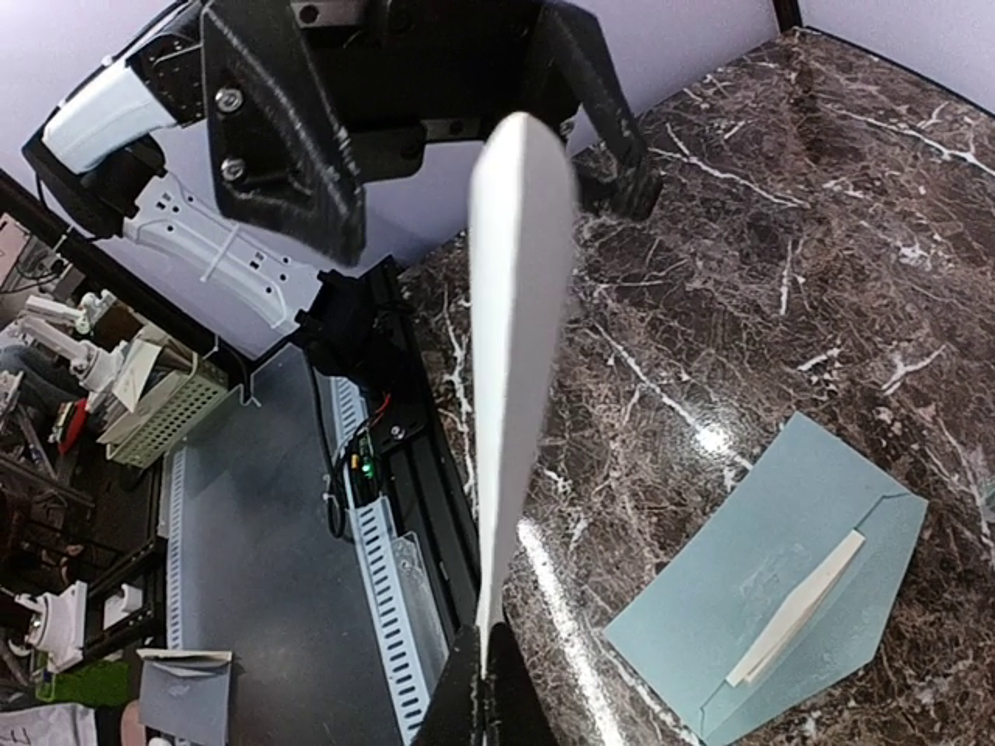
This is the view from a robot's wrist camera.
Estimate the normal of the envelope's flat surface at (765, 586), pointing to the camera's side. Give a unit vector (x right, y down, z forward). (-0.46, -0.48, -0.74)
